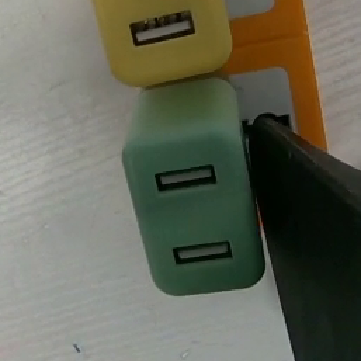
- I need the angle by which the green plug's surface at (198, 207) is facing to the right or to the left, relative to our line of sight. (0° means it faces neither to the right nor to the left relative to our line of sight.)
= right by 2°
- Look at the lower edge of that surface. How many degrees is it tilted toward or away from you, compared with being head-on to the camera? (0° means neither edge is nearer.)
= away by 28°
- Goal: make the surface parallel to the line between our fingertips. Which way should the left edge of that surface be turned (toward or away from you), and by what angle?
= turn it toward me by 6°
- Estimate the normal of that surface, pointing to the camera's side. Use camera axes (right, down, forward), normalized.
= x=0.00, y=0.43, z=-0.90
